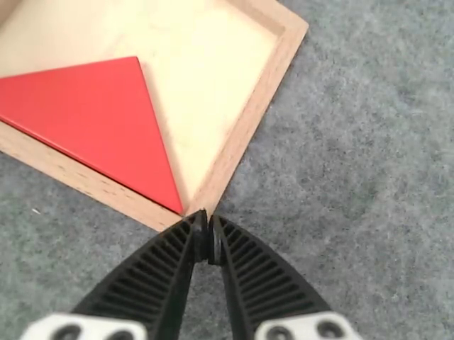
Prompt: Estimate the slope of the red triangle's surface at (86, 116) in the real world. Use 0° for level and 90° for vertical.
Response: 2 deg

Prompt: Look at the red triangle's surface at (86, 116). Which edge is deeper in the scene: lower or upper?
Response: The upper edge

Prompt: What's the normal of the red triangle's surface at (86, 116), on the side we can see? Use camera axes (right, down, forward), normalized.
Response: [0.28, -0.15, -0.95]

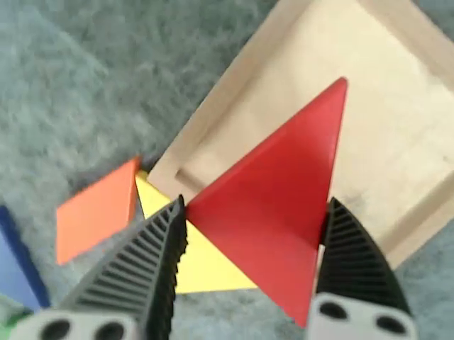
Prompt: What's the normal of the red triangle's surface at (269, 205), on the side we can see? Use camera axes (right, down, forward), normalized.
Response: [-0.10, 0.40, -0.91]

